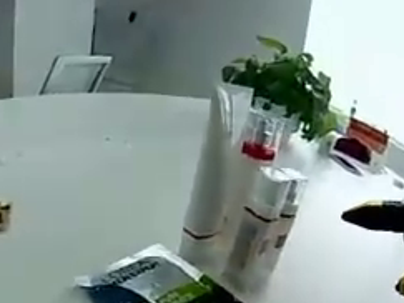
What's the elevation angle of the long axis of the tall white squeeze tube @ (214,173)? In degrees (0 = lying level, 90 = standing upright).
89 degrees
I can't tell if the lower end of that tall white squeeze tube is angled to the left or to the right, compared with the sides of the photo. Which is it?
Left
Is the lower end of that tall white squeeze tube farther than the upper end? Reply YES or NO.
YES
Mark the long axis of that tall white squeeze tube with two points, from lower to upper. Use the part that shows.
(192,262) and (231,84)
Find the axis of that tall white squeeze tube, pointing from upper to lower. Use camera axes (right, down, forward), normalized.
x=-0.20, y=0.94, z=0.26
